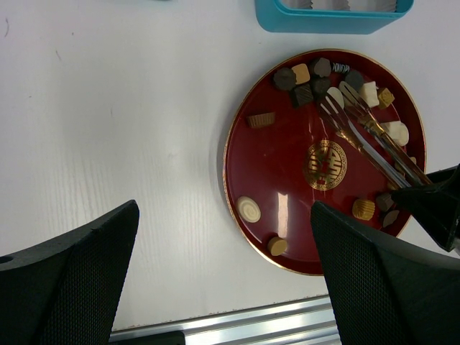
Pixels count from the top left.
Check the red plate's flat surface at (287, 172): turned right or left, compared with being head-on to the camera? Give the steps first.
Normal (right, down, forward): [0.23, 0.11, -0.97]
Result: Right
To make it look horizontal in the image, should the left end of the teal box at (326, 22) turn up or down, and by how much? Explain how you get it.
Ends: left (254, 20); right (407, 23)
Result: Turn it 1 degree down
